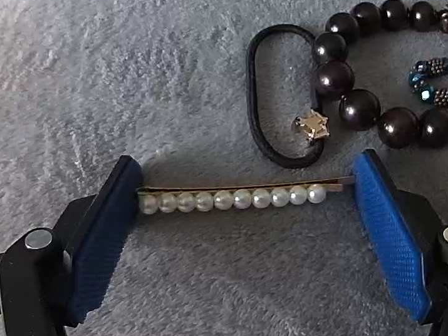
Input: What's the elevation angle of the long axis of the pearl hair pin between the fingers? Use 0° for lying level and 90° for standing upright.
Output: 1 degree
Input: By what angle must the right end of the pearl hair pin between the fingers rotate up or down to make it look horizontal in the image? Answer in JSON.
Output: {"turn": "down", "degrees": 4}
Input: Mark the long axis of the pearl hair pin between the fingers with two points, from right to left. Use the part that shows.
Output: (353, 186) and (139, 202)
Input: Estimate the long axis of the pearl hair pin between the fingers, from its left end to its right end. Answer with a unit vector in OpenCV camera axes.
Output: x=1.00, y=-0.07, z=-0.04
